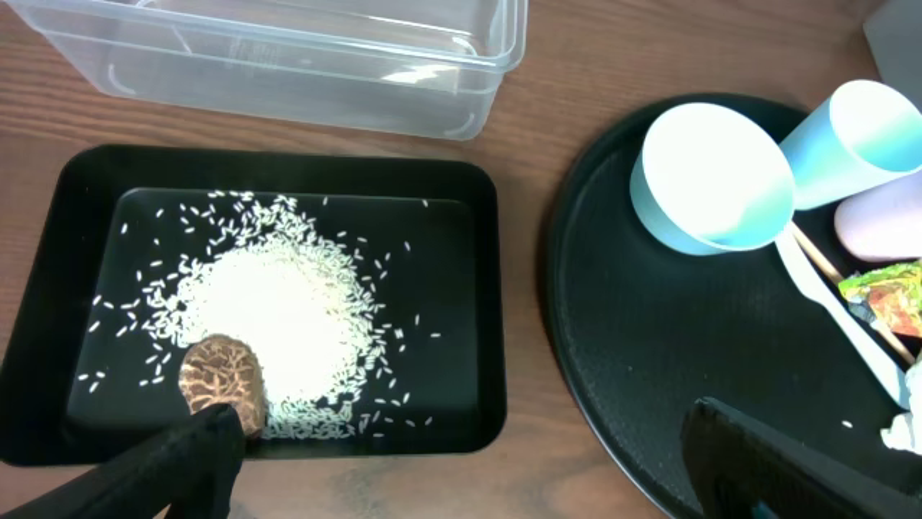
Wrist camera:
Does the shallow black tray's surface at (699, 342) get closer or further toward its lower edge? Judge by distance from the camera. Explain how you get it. Normal (right, down, forward): [0.13, -0.33, -0.94]
Result: Closer.
